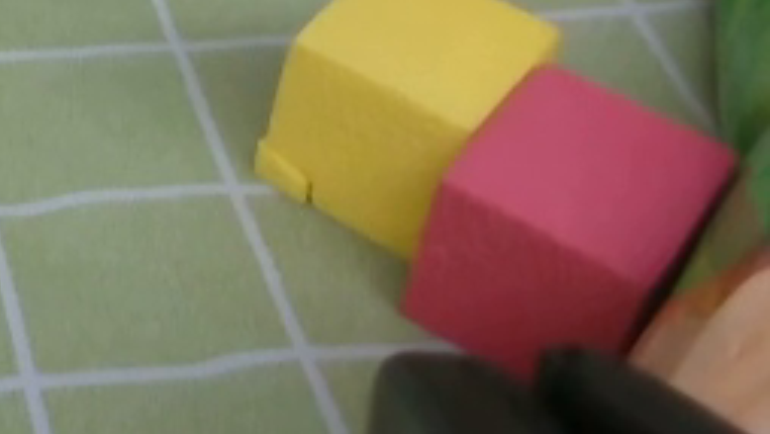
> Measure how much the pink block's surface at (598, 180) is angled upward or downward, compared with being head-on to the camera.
up by 44 deg
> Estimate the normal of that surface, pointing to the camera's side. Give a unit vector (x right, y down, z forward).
(0.16, -0.66, -0.73)
